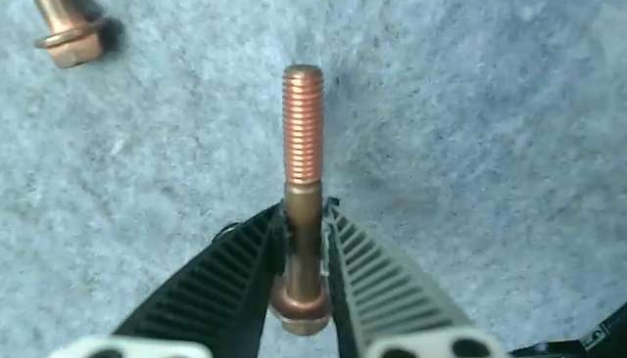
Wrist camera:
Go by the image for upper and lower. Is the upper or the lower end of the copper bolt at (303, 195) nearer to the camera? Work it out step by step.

Ends: upper (304, 66); lower (303, 335)
Axis, lower to upper (right, down, forward): (0.01, -0.92, -0.39)
Result: upper

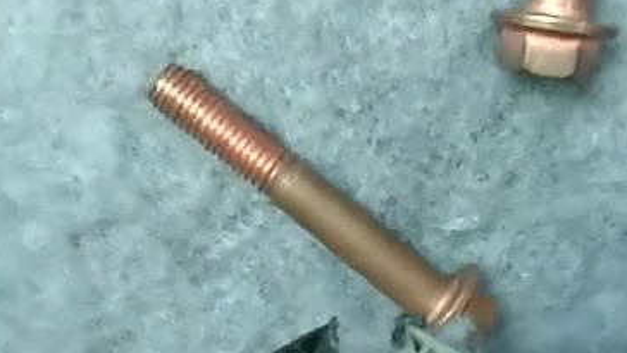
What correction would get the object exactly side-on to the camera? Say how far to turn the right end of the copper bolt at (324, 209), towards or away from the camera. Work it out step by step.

Ends: right (486, 337); left (157, 75)
Axis, left to right (right, down, forward): (0.78, 0.62, -0.03)
Result: 0°

